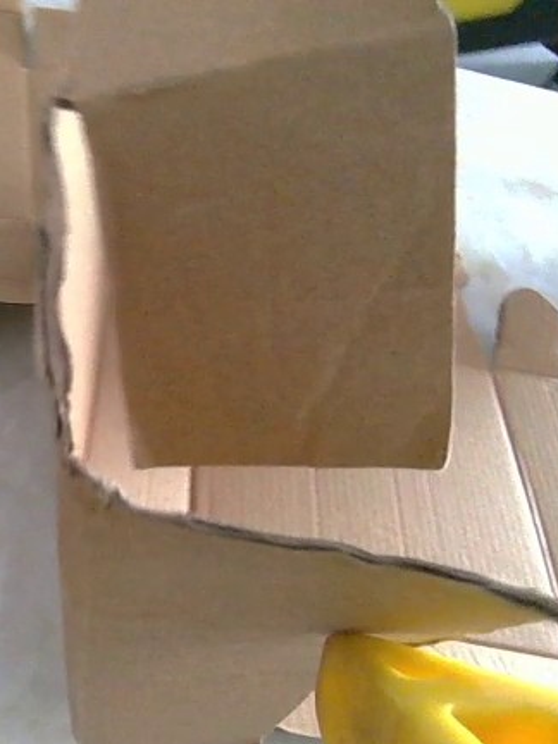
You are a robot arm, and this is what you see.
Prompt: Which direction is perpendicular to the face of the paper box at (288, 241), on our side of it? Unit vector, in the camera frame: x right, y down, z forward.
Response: [-0.03, 0.29, -0.96]

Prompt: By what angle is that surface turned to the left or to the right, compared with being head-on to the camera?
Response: To the left by 1°.

